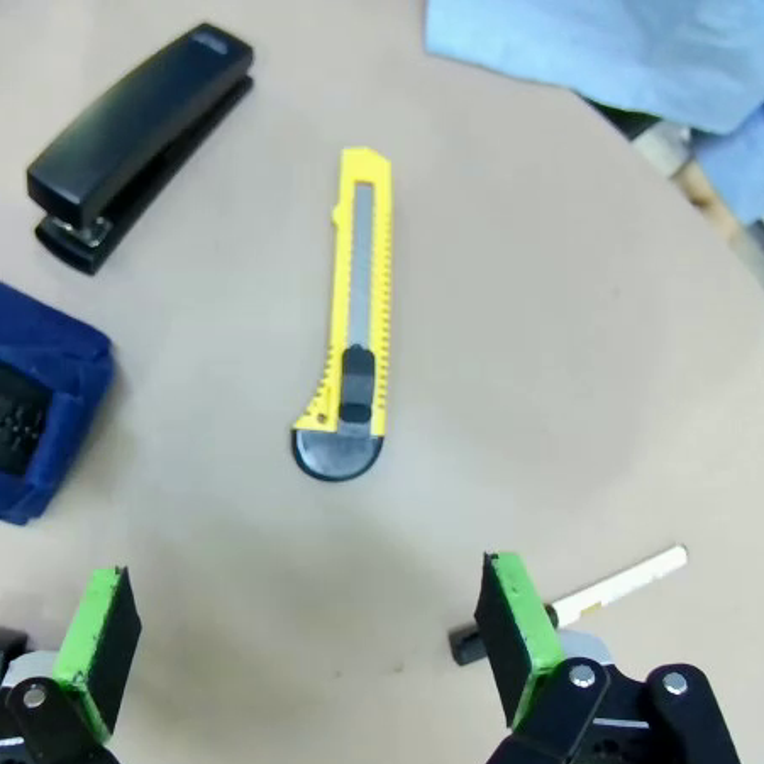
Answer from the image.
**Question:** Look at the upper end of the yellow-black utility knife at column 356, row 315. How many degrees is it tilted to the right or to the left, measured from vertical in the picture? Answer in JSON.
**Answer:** {"direction": "right", "degrees": 5}

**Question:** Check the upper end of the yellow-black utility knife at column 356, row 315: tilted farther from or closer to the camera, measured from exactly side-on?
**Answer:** Farther.

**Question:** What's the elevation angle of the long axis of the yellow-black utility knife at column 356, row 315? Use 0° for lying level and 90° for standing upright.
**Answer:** 1°.

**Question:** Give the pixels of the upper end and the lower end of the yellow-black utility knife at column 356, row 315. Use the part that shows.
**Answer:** column 369, row 148 and column 340, row 482

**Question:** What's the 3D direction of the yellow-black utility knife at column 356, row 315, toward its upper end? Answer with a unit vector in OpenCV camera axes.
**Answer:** x=0.09, y=-0.97, z=0.22

